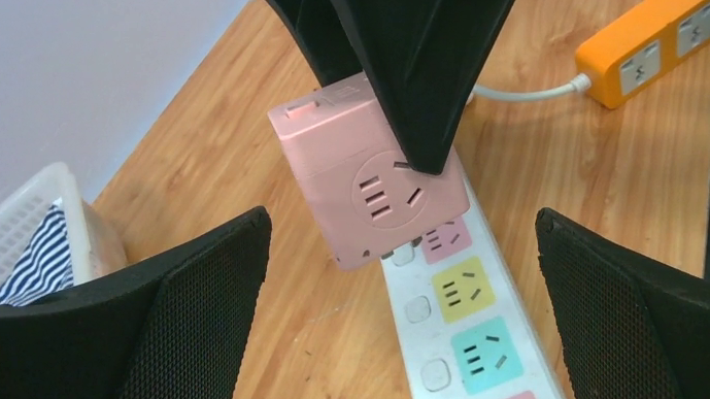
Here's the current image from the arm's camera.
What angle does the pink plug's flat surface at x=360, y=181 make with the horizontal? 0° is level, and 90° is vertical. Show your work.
Normal (right, down, forward): x=0.18, y=0.37, z=-0.91
Up: x=-0.50, y=-0.50, z=-0.71
Result: 68 deg.

